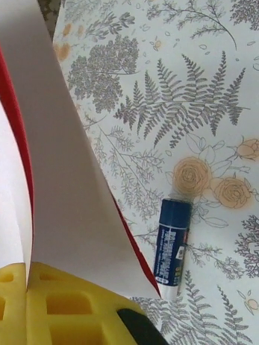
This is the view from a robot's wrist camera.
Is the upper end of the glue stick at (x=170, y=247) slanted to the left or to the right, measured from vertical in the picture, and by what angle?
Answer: right by 7 degrees
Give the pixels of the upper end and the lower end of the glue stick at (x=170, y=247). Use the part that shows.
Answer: (x=176, y=198) and (x=164, y=299)
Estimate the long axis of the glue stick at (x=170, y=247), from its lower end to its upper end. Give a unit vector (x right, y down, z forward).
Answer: x=0.11, y=-0.99, z=-0.03
